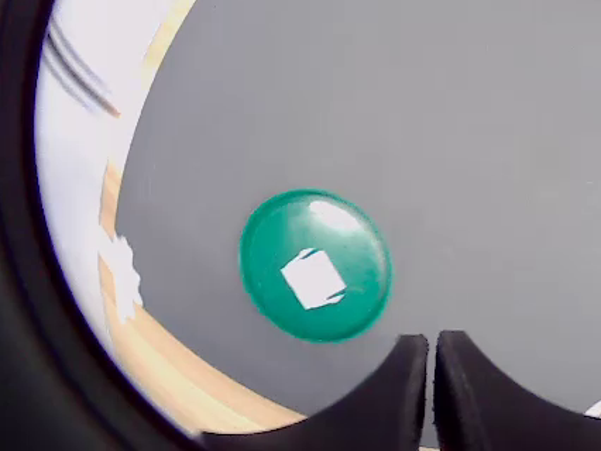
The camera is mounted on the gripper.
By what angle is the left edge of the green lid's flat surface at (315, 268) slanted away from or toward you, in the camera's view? 12° away.
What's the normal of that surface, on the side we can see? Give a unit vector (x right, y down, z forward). x=-0.23, y=-0.03, z=-0.97
